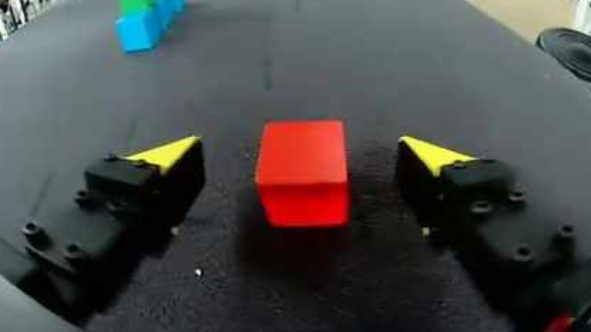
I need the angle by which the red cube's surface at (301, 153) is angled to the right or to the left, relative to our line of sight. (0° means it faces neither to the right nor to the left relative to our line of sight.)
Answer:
left by 5°
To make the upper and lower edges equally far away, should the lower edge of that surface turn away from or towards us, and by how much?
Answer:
turn it away from us by 43°
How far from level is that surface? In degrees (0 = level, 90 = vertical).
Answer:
2°
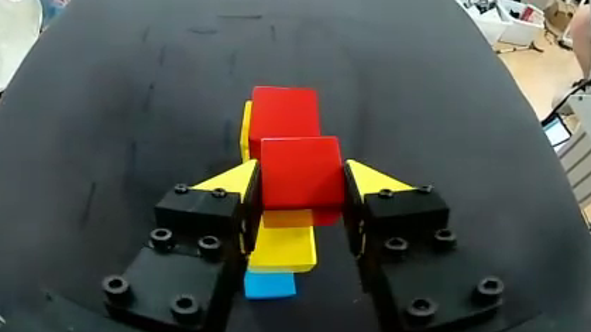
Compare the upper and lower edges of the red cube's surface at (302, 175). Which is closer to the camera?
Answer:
lower
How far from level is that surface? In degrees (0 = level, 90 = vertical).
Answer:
6°
